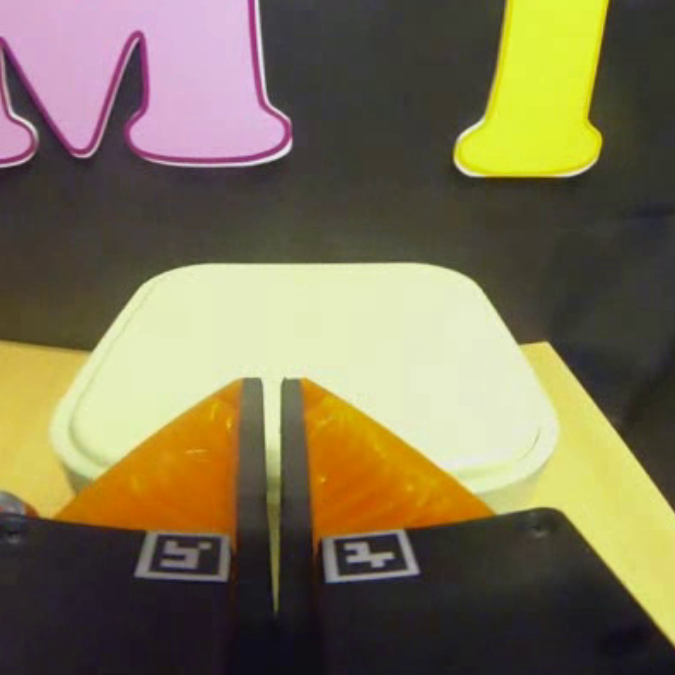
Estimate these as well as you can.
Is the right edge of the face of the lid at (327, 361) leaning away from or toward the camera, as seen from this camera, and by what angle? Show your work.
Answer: Normal (right, down, forward): (0.03, -0.83, -0.56)
Result: 2° away
